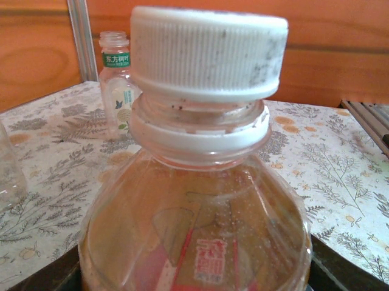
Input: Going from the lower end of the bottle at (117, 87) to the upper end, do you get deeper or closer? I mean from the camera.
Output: closer
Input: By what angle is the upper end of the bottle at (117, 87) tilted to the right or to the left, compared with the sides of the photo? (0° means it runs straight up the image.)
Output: to the left by 2 degrees
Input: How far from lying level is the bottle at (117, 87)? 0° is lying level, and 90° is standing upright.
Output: 81 degrees
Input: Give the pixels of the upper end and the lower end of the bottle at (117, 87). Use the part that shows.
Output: (115, 31) and (119, 138)
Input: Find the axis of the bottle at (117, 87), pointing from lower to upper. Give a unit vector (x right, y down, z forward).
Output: [0.07, -0.93, -0.36]
